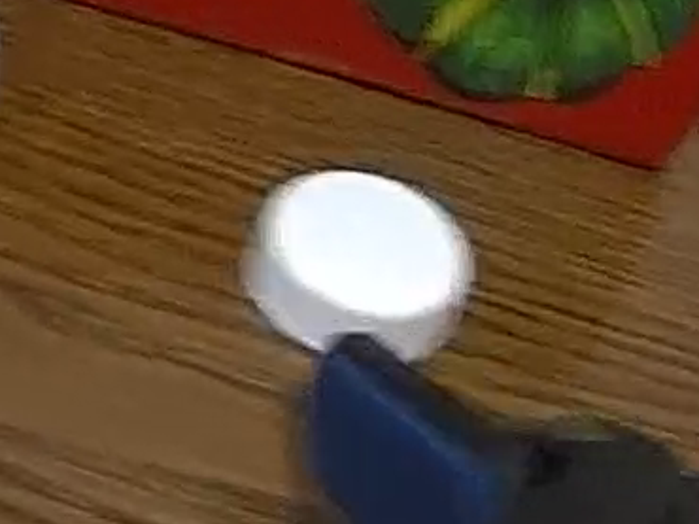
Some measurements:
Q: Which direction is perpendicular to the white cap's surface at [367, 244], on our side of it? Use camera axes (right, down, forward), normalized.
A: (0.26, -0.68, -0.69)
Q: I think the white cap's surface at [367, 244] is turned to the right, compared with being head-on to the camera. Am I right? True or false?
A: True
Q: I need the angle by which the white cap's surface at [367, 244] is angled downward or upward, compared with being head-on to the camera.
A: 45 deg up
